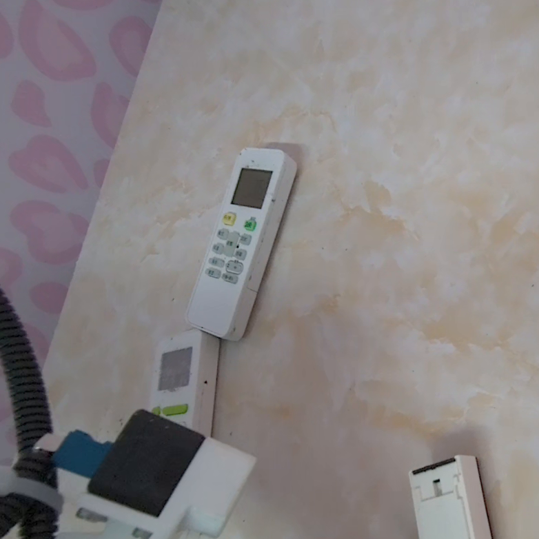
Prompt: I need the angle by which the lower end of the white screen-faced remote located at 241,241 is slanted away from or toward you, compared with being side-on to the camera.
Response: 8 degrees toward

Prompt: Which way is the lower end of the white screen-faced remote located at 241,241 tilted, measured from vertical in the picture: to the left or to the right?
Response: left

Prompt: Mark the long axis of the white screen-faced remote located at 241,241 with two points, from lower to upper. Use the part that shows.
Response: 211,334 and 272,146

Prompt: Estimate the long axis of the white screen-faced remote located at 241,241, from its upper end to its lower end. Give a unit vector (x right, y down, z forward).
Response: x=-0.34, y=0.94, z=-0.10

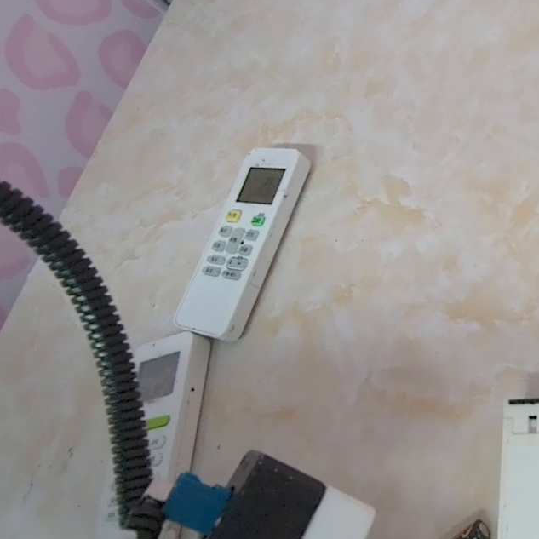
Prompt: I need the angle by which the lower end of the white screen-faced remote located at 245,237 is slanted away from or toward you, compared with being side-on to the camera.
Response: 11 degrees toward

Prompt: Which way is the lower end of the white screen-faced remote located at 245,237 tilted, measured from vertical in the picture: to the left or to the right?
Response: left

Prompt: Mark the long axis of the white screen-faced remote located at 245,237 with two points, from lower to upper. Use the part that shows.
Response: 201,335 and 286,145

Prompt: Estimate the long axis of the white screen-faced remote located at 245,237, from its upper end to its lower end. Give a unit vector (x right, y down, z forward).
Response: x=-0.37, y=0.91, z=-0.16

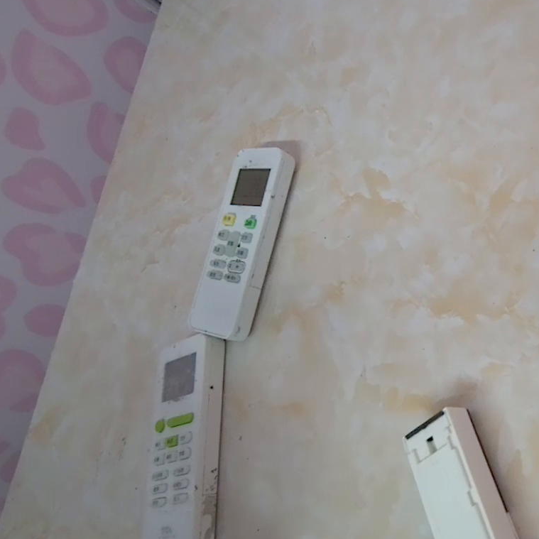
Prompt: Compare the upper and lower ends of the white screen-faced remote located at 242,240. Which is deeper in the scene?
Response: upper

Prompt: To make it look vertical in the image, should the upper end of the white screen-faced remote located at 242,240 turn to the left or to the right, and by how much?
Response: turn it 14 degrees left

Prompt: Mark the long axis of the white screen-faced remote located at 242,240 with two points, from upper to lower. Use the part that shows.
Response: 265,144 and 218,338

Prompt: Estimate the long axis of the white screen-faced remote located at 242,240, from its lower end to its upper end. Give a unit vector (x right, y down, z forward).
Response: x=0.22, y=-0.96, z=0.14

